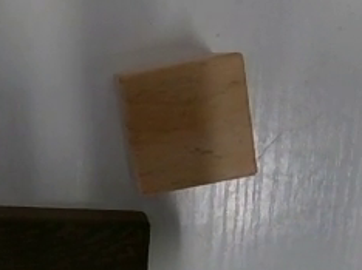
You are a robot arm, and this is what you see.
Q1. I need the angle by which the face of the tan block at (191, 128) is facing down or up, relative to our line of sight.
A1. down by 7 degrees

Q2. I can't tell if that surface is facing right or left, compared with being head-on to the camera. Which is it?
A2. right

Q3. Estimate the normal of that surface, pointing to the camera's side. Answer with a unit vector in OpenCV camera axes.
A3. (0.15, 0.13, -0.98)

